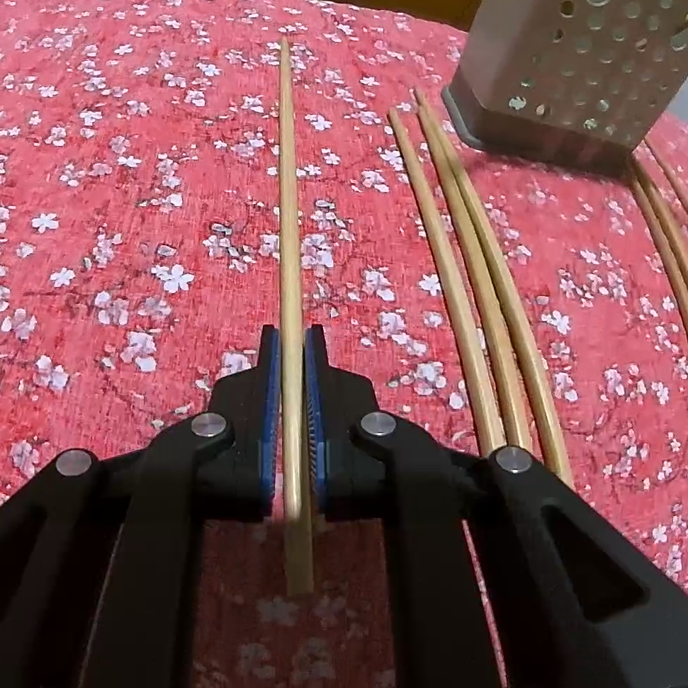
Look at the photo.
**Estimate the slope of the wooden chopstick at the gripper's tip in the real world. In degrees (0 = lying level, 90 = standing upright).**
3°

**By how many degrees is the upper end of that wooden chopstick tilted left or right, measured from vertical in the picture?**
Left by 1°

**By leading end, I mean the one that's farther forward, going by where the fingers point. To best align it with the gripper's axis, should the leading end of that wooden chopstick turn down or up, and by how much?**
Turn it down by 33°

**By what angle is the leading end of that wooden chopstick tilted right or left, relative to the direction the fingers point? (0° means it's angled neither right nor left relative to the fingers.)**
Left by 1°

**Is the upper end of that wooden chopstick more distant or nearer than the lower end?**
More distant

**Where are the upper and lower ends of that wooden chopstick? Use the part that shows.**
(x=284, y=37) and (x=299, y=594)

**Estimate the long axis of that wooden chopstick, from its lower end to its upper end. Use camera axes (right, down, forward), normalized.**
[-0.09, -0.89, 0.44]

